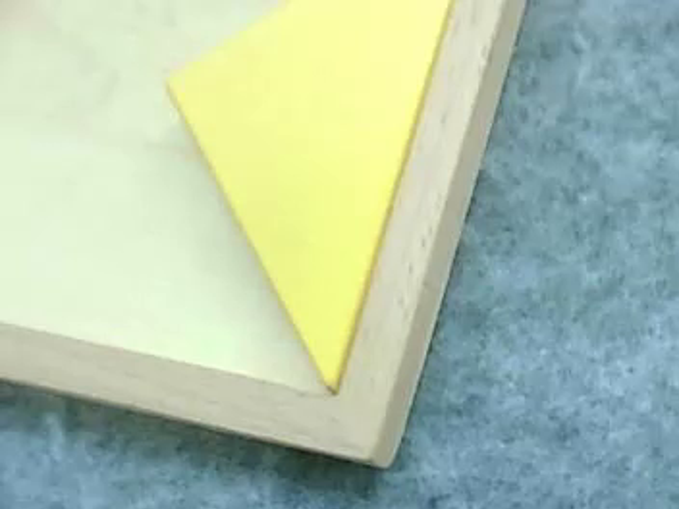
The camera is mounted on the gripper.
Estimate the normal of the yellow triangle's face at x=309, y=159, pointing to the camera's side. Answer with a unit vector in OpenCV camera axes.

[-0.43, -0.37, -0.83]

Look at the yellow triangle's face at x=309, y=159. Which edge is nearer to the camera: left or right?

The right edge

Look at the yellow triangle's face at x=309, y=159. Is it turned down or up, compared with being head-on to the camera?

Up

